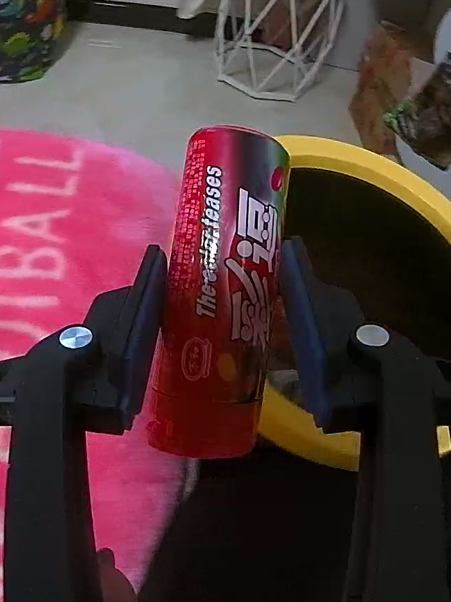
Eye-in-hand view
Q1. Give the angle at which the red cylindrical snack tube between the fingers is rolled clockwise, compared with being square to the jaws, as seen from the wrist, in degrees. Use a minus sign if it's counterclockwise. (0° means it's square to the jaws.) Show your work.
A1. Ends: upper x=240, y=127; lower x=197, y=459
Axis, lower to upper (right, down, forward): x=0.12, y=-0.99, z=-0.01
Fingers: x=-0.02, y=-0.57, z=0.82
Result: 9

